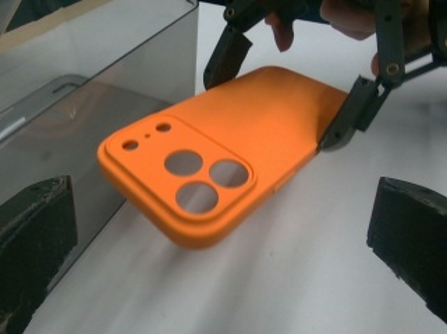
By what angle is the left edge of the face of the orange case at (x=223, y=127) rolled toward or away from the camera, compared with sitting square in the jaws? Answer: toward by 5°
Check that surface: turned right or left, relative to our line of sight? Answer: right
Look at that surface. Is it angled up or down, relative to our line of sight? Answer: up
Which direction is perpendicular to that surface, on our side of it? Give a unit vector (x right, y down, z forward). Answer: x=0.16, y=-0.72, z=-0.68
